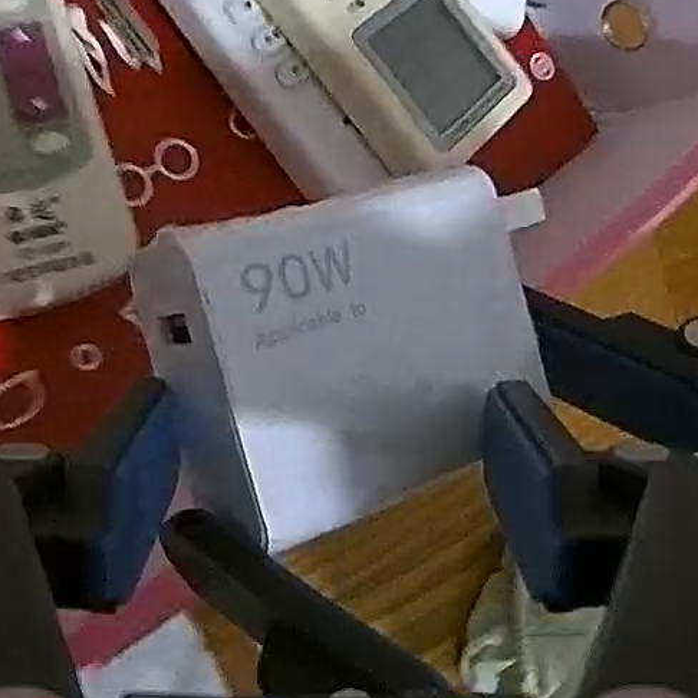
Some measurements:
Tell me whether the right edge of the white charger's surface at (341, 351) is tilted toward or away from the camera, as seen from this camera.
Away from the camera.
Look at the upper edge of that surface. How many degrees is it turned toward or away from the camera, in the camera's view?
3 deg away from the camera.
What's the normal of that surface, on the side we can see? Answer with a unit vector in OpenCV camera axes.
(0.45, -0.05, -0.89)
